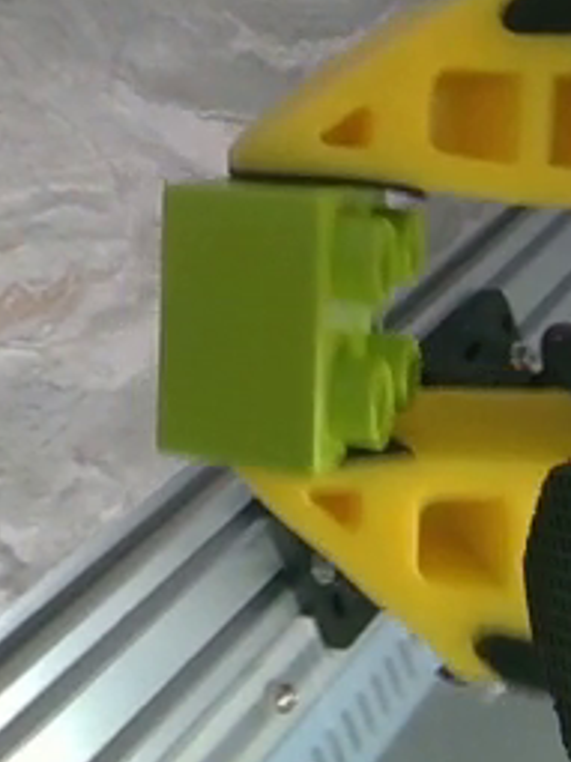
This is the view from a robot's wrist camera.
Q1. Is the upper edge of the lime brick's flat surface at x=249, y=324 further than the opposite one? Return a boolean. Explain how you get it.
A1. Normal (right, down, forward): x=-0.28, y=0.22, z=-0.94
Result: false

